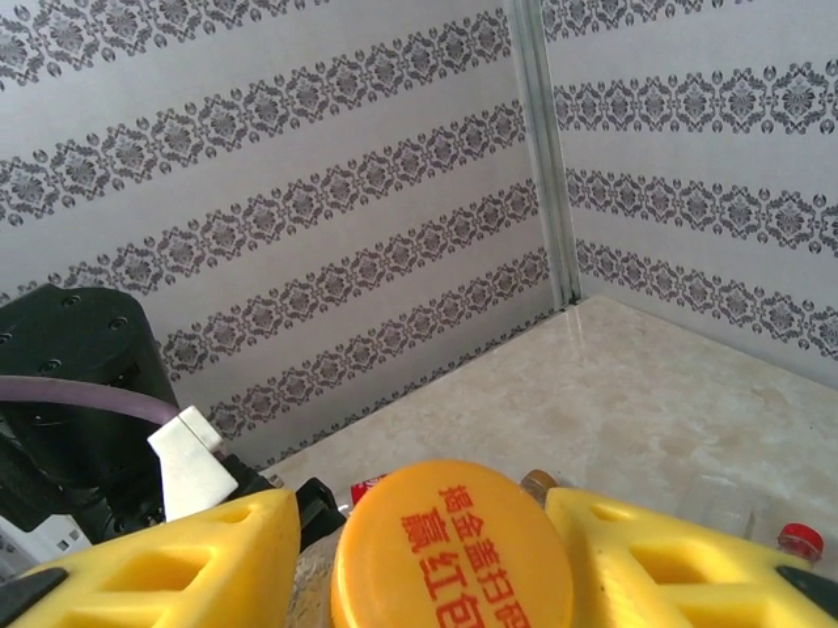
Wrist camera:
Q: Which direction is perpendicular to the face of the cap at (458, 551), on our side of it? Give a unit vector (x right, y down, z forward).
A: [0.03, -0.75, -0.66]
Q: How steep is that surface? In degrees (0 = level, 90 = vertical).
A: 22°.
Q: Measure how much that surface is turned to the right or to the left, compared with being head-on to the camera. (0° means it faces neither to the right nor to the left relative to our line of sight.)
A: 5° to the right.
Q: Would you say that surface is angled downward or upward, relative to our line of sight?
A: Upward.
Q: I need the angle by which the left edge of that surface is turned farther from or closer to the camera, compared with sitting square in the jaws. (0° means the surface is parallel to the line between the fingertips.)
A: 2° closer to the camera.
